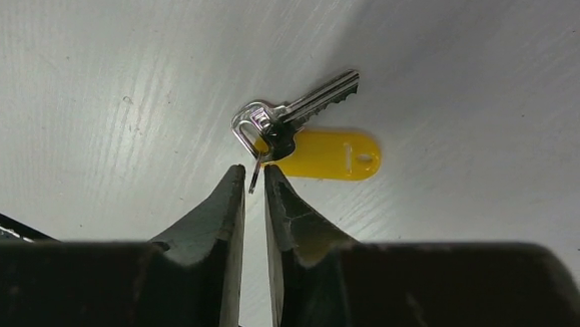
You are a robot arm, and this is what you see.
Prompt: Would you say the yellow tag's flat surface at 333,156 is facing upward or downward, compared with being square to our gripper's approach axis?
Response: Upward

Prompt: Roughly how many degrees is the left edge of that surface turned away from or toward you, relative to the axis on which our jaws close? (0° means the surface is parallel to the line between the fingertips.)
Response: 14° away from me

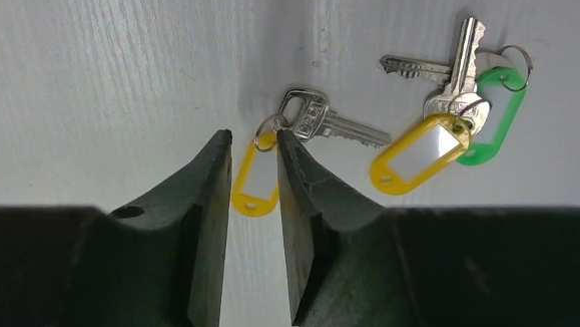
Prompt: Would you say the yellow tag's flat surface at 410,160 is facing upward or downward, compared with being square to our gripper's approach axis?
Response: Upward

